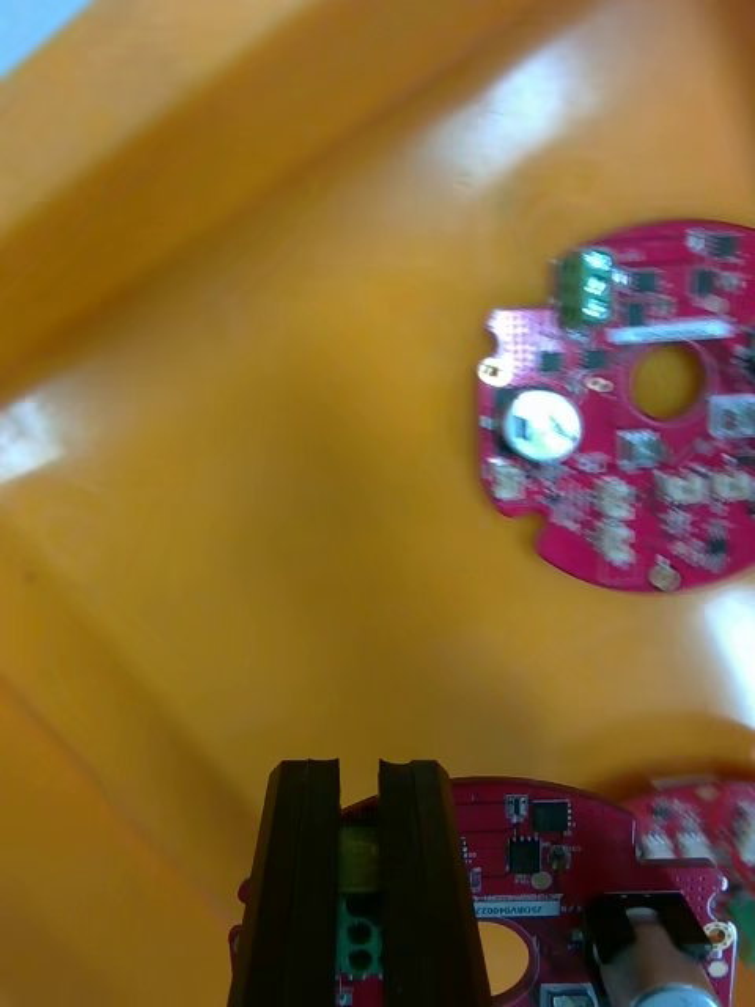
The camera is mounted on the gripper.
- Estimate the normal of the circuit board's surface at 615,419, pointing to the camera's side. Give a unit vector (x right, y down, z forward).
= (-0.02, 0.21, -0.98)
